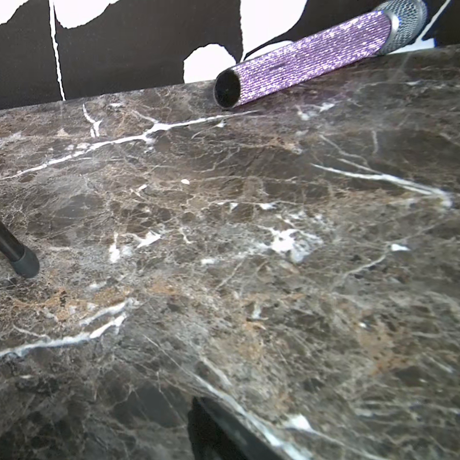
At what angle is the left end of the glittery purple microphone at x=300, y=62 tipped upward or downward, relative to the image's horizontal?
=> 21° downward
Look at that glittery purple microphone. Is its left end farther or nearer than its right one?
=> nearer
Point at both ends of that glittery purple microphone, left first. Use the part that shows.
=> x=213, y=96 and x=428, y=13
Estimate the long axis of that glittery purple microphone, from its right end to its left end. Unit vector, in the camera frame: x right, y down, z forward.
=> x=-0.72, y=0.34, z=-0.60
